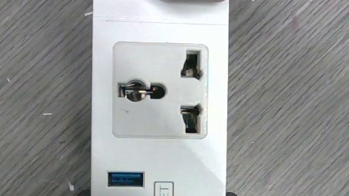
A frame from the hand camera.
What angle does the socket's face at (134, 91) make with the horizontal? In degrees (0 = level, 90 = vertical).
2°
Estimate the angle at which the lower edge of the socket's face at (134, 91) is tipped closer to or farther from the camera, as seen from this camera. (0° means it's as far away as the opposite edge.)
closer by 9°
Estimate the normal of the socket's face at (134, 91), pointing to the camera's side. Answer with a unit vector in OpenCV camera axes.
(0.09, -0.14, -0.99)
